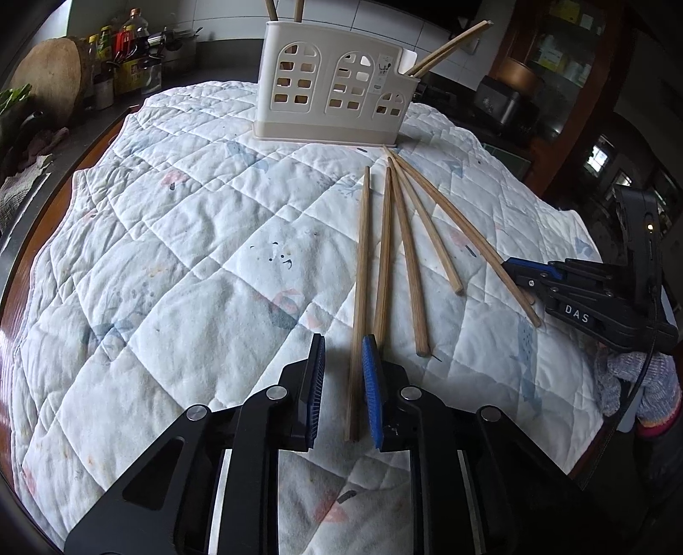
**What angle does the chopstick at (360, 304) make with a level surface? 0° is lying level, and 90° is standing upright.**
1 degree

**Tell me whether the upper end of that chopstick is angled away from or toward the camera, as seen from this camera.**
away

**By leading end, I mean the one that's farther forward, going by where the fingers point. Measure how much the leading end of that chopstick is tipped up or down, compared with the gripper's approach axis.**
37 degrees up

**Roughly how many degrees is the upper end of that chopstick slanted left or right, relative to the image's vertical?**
3 degrees right

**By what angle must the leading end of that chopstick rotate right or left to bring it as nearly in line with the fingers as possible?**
turn it 6 degrees left

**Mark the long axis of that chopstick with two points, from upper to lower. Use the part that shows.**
(367, 166) and (350, 441)

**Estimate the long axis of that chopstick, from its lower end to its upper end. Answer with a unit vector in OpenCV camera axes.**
(0.09, -0.79, 0.61)

